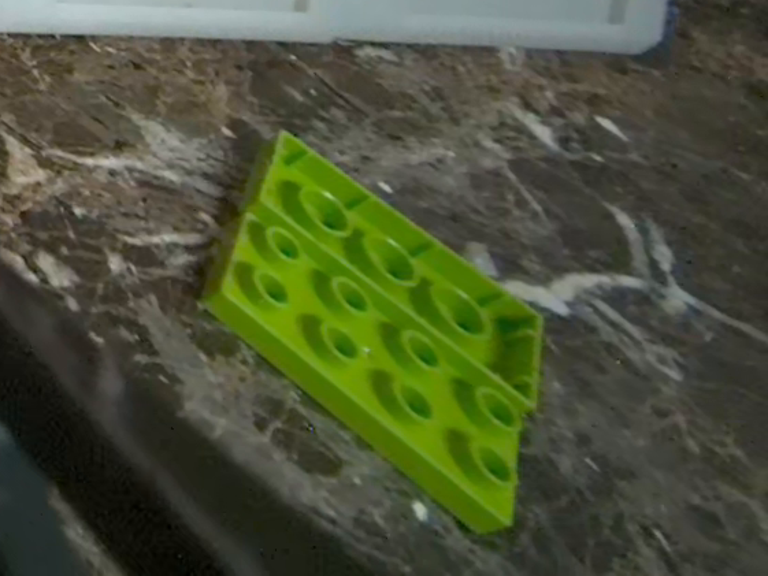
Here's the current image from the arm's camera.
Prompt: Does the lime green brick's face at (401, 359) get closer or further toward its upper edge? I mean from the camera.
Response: Further

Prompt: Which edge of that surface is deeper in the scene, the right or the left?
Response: The right edge

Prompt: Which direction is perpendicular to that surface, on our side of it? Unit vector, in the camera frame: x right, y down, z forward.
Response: x=0.62, y=-0.48, z=-0.62

